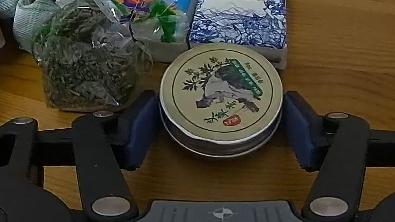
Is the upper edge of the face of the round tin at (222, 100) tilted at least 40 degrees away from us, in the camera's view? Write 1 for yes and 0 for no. 0
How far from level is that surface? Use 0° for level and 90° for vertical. 4 degrees
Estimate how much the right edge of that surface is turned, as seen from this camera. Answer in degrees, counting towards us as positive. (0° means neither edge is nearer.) 2
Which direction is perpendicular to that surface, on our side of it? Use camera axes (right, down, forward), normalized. [-0.08, -0.46, -0.88]
